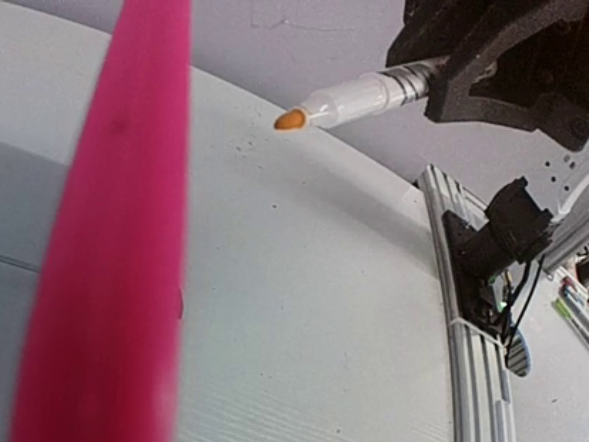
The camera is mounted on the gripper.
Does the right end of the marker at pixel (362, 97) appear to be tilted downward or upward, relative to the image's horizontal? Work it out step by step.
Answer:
Ends: right (450, 70); left (275, 127)
Result: Up
